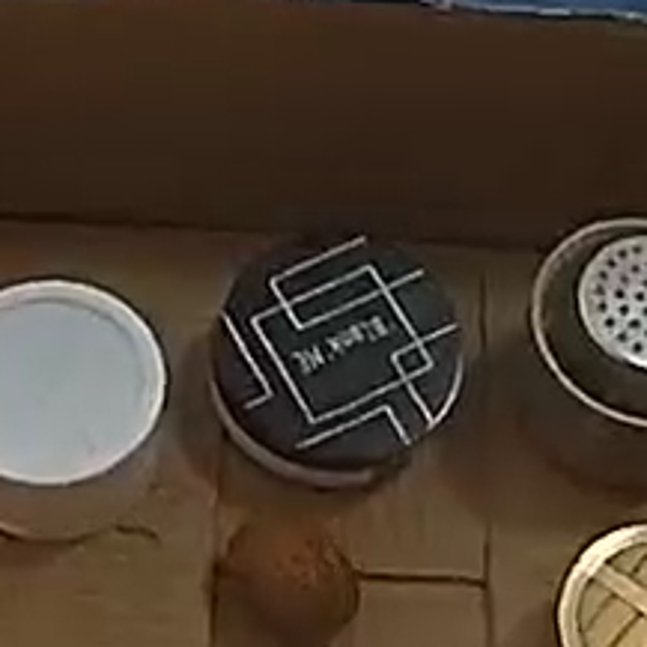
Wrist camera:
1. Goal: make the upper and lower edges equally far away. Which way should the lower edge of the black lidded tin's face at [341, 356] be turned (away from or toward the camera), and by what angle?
turn it away from the camera by 23°
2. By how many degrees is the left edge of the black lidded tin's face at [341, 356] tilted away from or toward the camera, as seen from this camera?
toward by 11°
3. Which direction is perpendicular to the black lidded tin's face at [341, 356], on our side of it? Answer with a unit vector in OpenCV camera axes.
x=0.16, y=-0.41, z=-0.90
